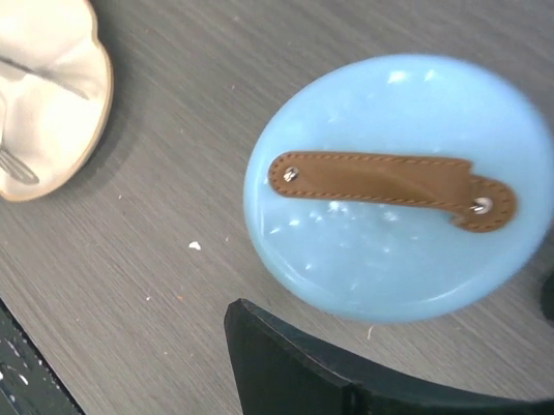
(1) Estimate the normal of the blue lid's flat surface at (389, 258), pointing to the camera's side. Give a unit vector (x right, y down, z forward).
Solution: (-0.16, -0.05, -0.99)
